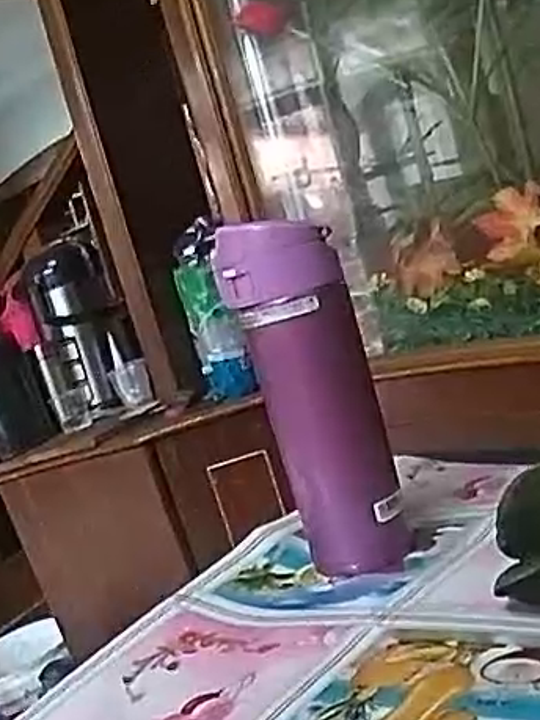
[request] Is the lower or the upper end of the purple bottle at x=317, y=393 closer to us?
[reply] The upper end.
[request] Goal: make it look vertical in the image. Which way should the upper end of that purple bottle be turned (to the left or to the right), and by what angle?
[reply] Turn it to the right by 16 degrees.
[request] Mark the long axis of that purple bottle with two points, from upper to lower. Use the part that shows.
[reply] x=266, y=212 and x=369, y=577
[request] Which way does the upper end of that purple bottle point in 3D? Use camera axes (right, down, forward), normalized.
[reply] [-0.28, -0.95, -0.10]
